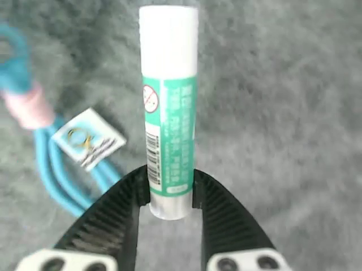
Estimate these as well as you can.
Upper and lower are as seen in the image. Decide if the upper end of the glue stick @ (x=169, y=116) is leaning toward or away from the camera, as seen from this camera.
toward
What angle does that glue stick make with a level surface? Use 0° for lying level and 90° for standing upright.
2 degrees
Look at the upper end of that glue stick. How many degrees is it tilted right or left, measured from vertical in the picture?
1 degree left
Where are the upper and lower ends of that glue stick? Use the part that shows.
(x=168, y=5) and (x=171, y=220)
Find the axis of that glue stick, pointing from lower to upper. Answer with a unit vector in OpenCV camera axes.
x=0.01, y=-0.90, z=-0.45
